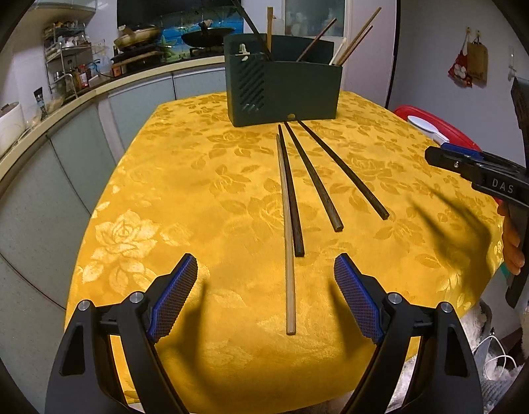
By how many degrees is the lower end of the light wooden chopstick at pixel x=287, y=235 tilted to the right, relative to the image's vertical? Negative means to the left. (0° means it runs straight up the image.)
4
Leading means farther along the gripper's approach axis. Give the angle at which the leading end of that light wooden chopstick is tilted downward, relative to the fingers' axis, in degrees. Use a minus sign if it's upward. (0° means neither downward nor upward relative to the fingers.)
-29
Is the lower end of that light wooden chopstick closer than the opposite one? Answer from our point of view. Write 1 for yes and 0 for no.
1
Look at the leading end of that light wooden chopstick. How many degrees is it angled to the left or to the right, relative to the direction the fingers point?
Right by 2 deg
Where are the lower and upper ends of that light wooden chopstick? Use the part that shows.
x=292, y=335 and x=279, y=134
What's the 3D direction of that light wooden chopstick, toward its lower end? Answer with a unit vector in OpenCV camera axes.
(-0.02, 0.71, -0.70)
